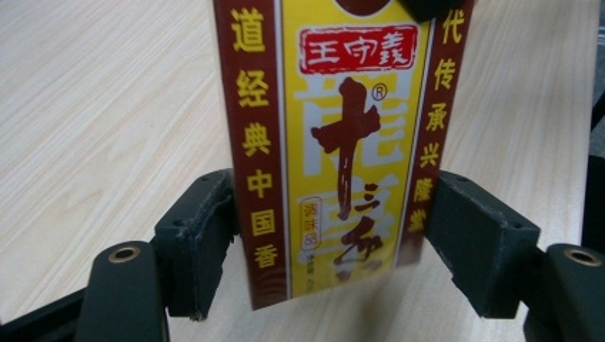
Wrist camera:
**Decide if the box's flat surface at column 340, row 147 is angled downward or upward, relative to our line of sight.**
down

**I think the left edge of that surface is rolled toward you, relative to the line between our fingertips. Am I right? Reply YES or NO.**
YES

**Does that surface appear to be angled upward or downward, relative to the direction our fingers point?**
down

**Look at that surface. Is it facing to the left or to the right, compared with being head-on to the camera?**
right

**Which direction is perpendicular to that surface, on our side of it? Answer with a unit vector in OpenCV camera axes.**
(0.24, 0.43, -0.87)

